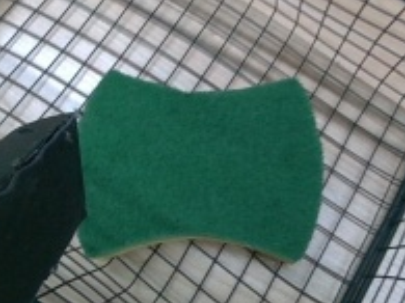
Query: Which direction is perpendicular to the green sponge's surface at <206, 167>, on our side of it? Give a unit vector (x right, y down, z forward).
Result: [-0.02, -0.22, -0.97]
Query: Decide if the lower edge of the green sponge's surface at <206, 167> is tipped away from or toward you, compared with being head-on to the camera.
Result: Toward
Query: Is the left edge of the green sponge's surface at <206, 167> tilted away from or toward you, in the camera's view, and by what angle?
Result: 0°
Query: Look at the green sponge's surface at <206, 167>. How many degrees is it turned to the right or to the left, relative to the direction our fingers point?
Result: 4° right
